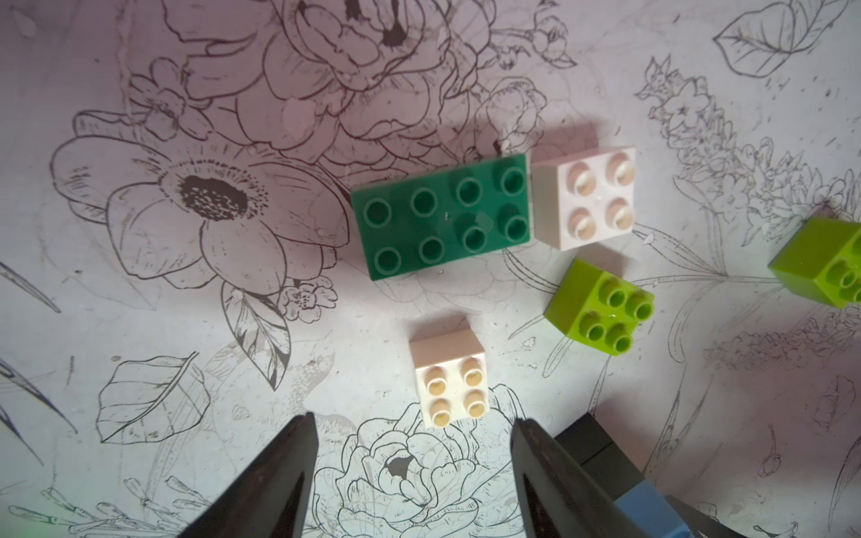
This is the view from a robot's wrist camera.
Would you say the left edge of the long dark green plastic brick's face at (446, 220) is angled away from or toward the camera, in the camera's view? toward the camera
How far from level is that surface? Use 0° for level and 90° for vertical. 3°
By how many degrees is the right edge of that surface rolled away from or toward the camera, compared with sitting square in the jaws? 10° away from the camera
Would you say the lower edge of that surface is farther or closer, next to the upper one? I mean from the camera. farther
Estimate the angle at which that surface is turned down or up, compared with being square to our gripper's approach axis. 6° up
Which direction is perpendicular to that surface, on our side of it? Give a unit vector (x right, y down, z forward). x=0.22, y=0.36, z=-0.91
